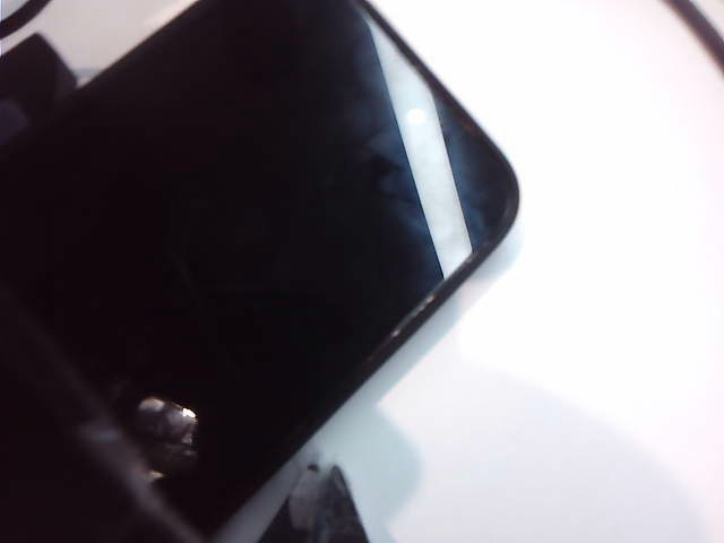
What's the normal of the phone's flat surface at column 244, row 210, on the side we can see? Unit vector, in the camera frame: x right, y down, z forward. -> x=-0.05, y=-0.25, z=-0.97
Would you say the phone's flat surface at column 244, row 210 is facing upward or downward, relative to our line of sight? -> up
